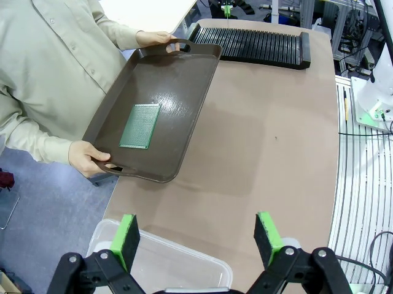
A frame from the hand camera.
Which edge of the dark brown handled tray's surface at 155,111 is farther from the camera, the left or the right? Left
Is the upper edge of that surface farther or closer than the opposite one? Farther
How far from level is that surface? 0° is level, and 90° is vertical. 3°
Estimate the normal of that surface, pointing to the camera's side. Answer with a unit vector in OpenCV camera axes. [-0.24, -0.44, -0.87]
